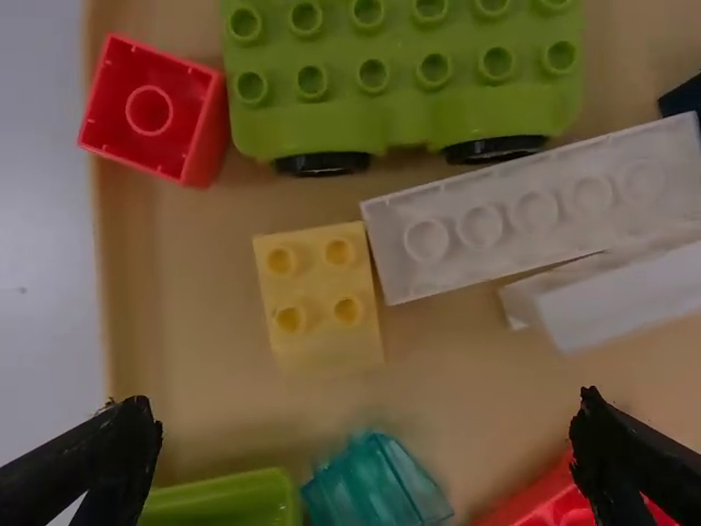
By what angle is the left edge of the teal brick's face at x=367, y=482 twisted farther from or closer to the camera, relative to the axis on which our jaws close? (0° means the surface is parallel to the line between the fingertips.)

closer by 1 degree

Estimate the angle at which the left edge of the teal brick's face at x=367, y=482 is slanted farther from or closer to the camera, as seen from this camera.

closer by 2 degrees

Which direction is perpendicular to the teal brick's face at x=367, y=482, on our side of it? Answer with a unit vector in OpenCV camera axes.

(-0.01, -0.34, -0.94)

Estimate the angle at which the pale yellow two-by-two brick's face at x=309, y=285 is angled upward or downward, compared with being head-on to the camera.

down by 3 degrees

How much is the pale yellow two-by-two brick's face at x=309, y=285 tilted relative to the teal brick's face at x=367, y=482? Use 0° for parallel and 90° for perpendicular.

20 degrees

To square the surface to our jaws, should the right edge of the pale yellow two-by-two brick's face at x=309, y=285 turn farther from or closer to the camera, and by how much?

turn it farther from the camera by 2 degrees

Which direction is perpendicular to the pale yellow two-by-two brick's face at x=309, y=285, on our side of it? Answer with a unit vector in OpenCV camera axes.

(-0.06, 0.00, -1.00)

